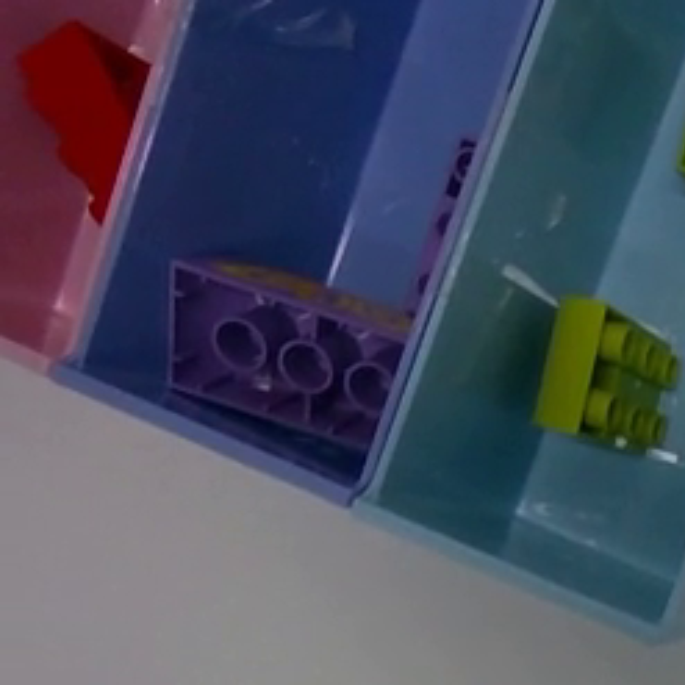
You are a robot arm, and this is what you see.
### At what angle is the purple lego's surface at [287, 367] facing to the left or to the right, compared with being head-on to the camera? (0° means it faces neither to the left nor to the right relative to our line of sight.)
left by 25°

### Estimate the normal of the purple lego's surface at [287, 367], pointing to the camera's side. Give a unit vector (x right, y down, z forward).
(-0.38, 0.10, -0.92)

